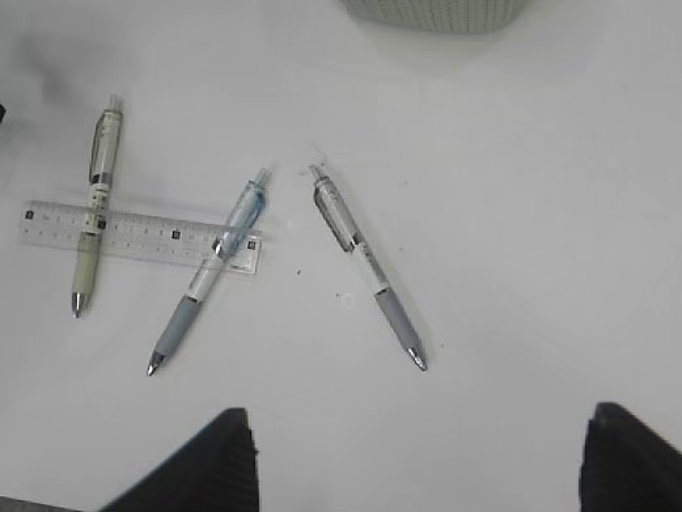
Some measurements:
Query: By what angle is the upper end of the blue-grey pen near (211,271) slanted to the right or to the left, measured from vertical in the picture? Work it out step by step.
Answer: Ends: upper (270,172); lower (148,375)
Result: to the right by 31°
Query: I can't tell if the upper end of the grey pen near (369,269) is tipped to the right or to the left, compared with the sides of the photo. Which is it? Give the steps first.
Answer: Ends: upper (309,166); lower (427,369)
Result: to the left
